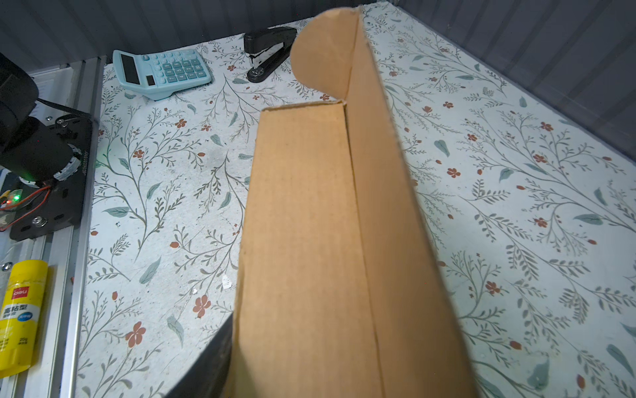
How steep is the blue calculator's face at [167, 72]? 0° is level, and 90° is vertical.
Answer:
9 deg.
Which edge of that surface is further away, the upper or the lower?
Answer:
Upper.
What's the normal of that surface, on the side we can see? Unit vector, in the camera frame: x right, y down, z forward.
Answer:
[0.17, -0.56, -0.81]
